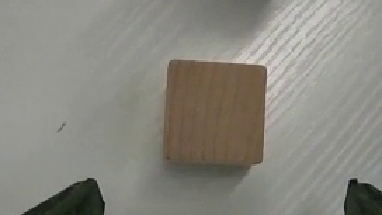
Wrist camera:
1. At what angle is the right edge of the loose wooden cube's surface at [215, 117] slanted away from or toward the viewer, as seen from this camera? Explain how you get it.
Normal (right, down, forward): x=-0.01, y=-0.12, z=-0.99
Result: 2 deg away
